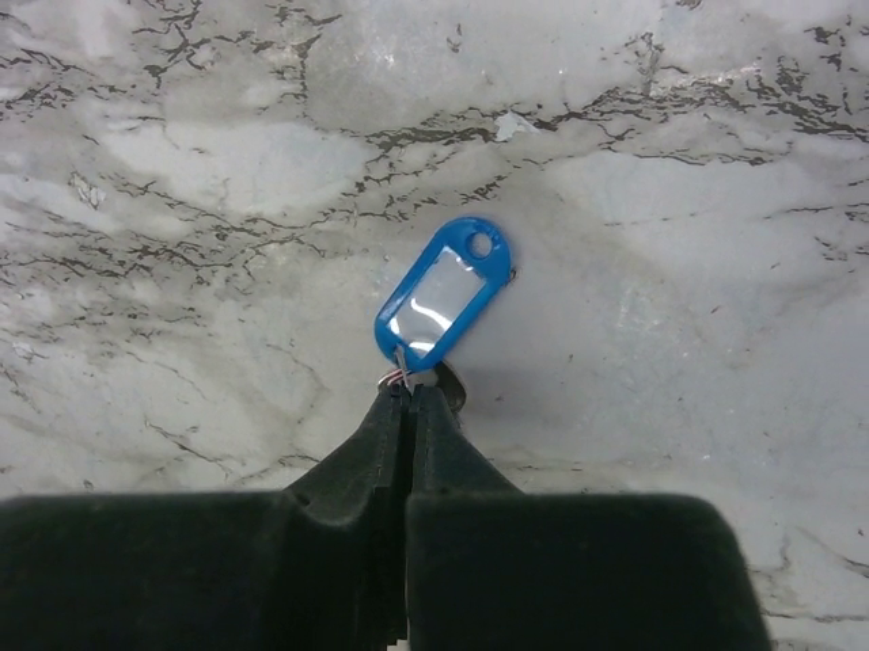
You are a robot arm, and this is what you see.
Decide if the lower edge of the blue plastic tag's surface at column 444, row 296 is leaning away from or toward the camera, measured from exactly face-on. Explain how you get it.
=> Normal (right, down, forward): x=-0.23, y=0.30, z=-0.93
Result: away from the camera
